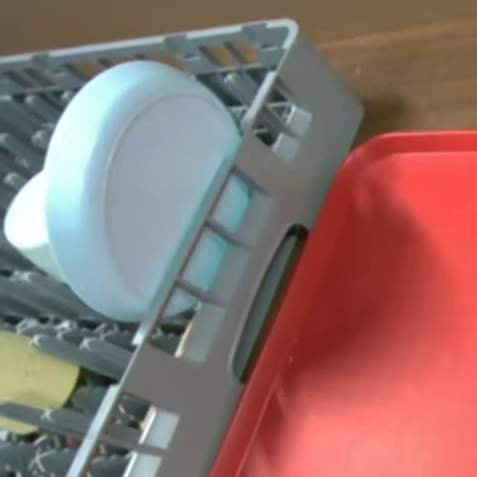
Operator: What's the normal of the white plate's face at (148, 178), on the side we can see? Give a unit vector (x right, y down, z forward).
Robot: x=0.83, y=0.12, z=-0.55
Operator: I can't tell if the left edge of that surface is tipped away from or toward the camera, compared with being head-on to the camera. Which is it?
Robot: Toward the camera.
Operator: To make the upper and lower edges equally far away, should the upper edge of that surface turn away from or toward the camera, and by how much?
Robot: Turn it 8° away from the camera.
